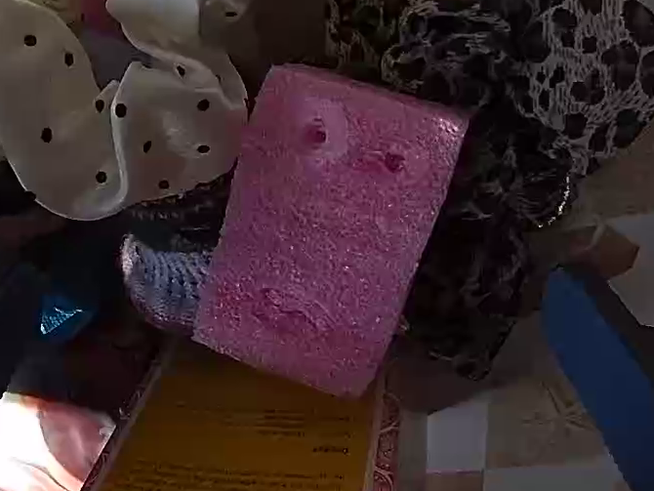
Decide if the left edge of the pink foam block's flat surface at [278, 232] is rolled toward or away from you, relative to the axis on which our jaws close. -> Away
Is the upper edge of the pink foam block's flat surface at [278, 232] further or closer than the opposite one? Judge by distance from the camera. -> Closer
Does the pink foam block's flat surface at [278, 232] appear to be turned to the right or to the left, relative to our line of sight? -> Left
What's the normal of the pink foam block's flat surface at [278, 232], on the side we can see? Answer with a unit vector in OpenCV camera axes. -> [-0.22, 0.34, -0.91]
